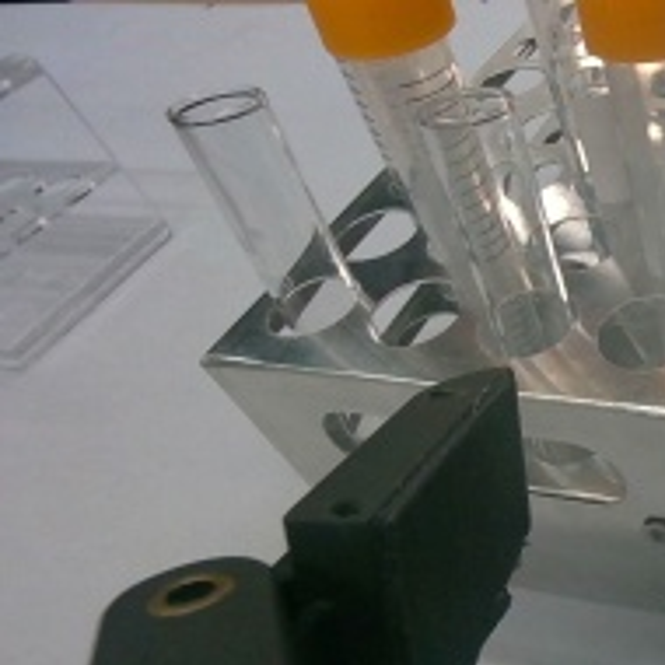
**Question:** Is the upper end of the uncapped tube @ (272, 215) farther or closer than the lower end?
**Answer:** closer

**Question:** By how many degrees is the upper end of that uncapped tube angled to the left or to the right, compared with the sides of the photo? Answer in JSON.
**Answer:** {"direction": "left", "degrees": 29}

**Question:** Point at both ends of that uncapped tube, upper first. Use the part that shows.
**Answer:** (206, 94) and (330, 322)

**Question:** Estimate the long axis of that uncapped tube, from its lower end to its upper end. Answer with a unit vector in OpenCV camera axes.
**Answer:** [-0.37, -0.79, -0.49]

